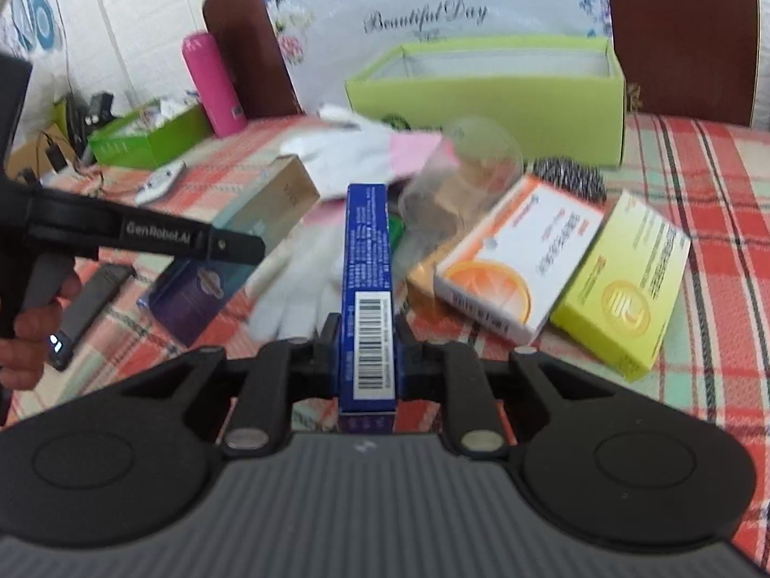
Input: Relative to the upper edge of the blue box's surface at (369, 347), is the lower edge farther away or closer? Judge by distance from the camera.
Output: closer
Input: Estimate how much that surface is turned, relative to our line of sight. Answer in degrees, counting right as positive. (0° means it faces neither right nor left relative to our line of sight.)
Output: -9
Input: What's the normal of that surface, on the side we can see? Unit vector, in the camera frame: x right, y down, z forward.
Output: (-0.10, -0.74, -0.66)
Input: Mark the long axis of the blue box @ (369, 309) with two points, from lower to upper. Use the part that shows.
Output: (369, 433) and (368, 183)
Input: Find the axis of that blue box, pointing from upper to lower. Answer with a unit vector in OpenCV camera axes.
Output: (0.03, 0.70, -0.71)
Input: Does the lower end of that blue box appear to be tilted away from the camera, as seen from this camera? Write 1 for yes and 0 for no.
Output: 0
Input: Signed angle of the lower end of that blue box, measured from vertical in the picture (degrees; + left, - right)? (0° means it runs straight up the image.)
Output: 0
